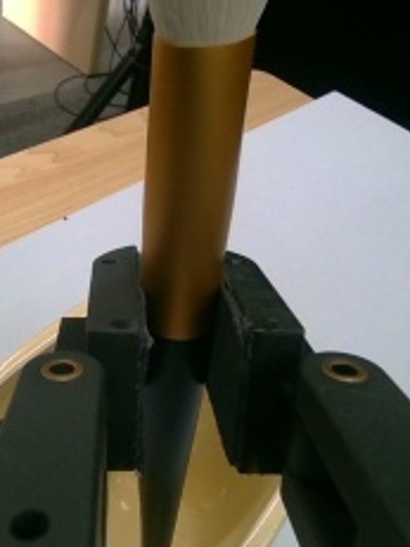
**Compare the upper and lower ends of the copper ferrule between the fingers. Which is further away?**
the lower end

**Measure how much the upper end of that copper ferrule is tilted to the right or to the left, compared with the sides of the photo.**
6 degrees to the right

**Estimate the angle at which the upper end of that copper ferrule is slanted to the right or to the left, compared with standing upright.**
14 degrees to the left

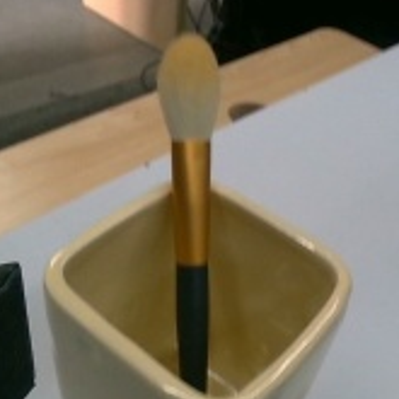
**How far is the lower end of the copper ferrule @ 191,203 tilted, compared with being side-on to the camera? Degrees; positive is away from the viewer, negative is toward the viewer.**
5

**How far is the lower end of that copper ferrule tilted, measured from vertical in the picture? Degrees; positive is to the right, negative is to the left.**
0

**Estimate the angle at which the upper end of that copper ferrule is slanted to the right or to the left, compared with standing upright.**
7 degrees to the left

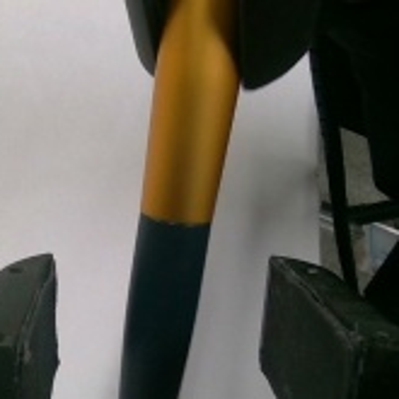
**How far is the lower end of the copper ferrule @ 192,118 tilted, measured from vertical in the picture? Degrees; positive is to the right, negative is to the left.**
-6

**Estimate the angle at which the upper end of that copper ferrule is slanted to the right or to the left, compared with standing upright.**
24 degrees to the left

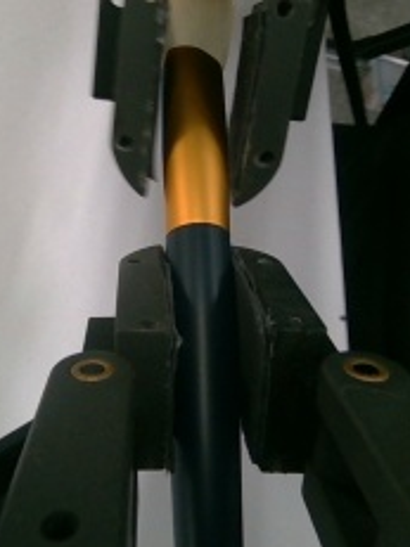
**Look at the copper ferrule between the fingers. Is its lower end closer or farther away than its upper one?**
closer

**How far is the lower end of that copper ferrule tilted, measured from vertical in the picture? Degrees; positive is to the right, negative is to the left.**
2

